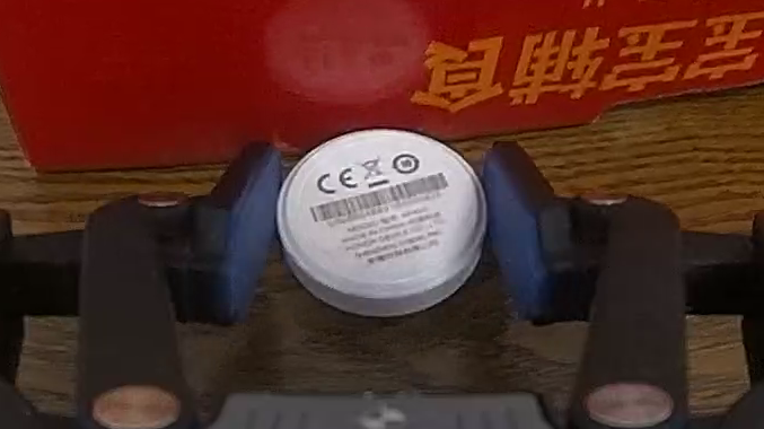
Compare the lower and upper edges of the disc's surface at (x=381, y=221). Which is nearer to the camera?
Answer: lower
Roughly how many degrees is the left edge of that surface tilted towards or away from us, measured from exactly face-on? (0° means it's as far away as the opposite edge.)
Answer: away by 4 deg
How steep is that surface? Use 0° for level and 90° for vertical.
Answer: 12 deg
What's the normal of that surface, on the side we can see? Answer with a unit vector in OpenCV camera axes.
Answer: x=-0.07, y=-0.45, z=-0.89
